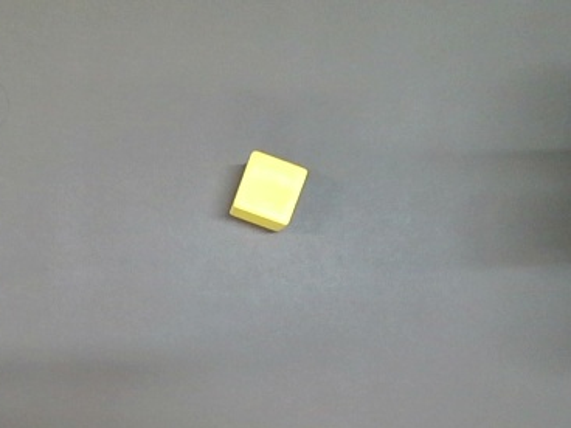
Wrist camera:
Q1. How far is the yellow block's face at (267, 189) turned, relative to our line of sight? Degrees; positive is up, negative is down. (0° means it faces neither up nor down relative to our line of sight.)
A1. 10

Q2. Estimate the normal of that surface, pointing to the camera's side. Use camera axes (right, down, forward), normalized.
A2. x=0.16, y=-0.14, z=-0.98

